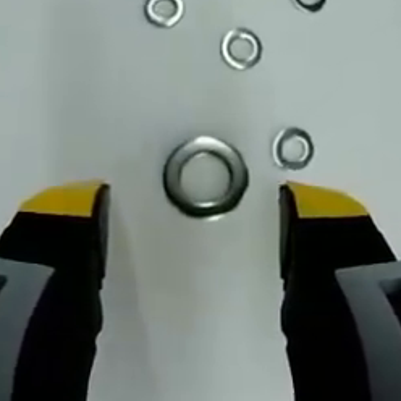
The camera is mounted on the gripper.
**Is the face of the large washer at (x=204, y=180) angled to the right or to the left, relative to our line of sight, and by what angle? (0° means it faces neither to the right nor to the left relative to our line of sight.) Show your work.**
Normal (right, down, forward): x=0.02, y=0.11, z=-0.99
Result: To the right by 2 deg.

